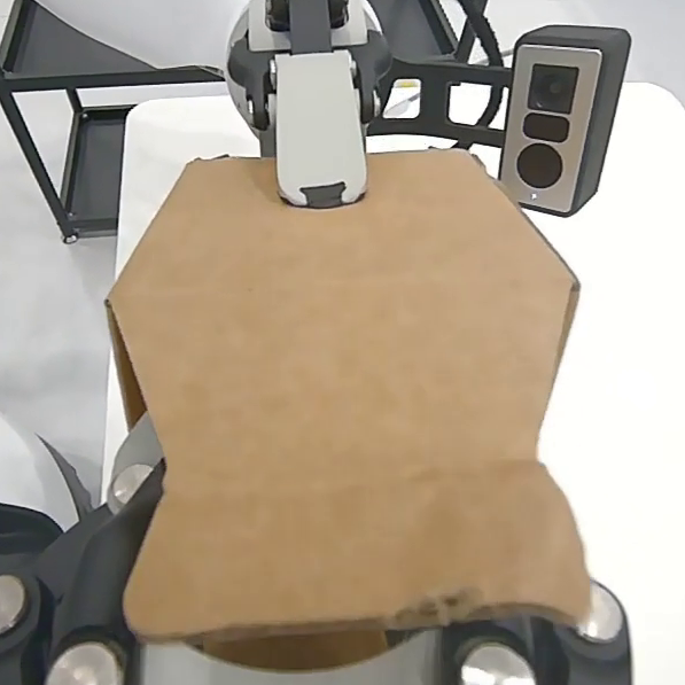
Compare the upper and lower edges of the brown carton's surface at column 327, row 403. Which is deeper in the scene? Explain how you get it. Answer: Normal (right, down, forward): [-0.04, -0.72, -0.69]
Result: the upper edge
